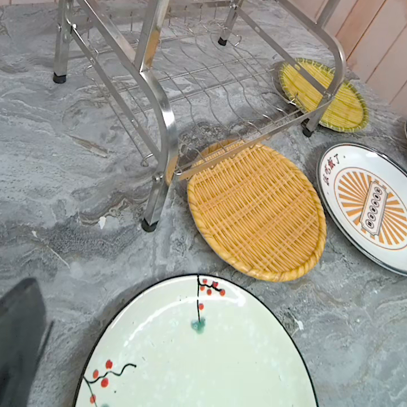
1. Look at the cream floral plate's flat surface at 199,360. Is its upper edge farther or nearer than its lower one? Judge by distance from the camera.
farther
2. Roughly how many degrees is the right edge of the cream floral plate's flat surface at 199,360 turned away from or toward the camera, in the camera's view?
away by 18 degrees
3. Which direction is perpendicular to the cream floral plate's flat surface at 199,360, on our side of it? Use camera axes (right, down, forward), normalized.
(0.31, -0.50, -0.81)
